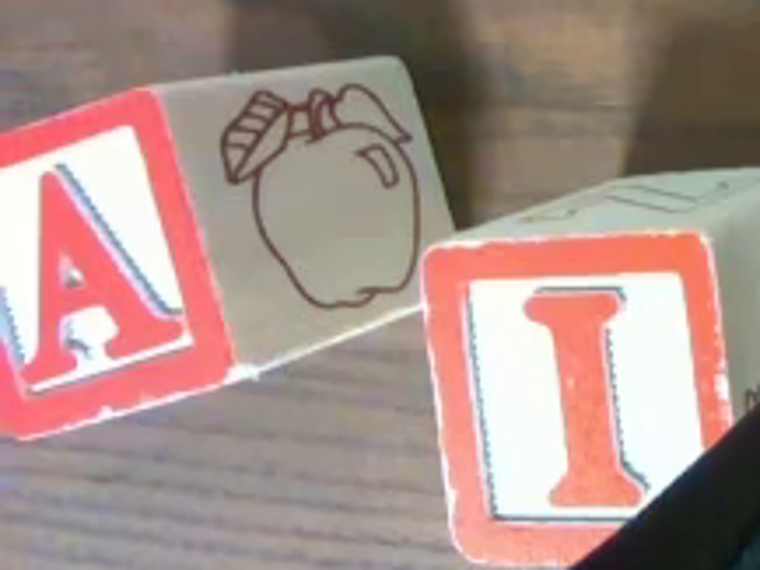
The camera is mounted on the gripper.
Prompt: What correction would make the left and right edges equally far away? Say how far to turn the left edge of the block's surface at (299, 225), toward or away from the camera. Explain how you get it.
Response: Normal (right, down, forward): [0.68, -0.20, -0.70]
Result: Turn it away from the camera by 42 degrees.

